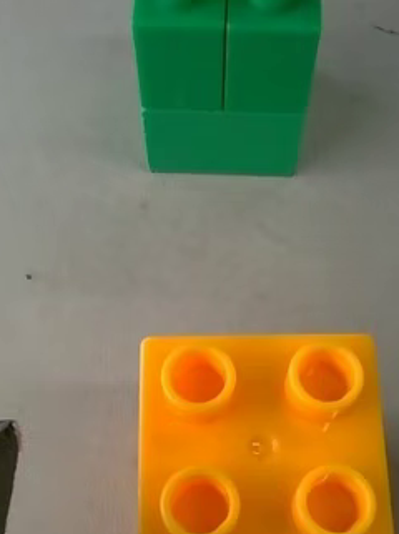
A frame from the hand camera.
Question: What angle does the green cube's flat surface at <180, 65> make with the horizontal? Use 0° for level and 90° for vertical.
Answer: 86 degrees

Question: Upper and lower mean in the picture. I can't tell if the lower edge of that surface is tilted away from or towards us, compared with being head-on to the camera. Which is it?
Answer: away from us

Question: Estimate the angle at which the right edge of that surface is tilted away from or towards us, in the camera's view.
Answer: towards us by 5 degrees

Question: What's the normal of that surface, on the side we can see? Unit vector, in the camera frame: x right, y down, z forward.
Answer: x=-0.05, y=0.82, z=-0.56

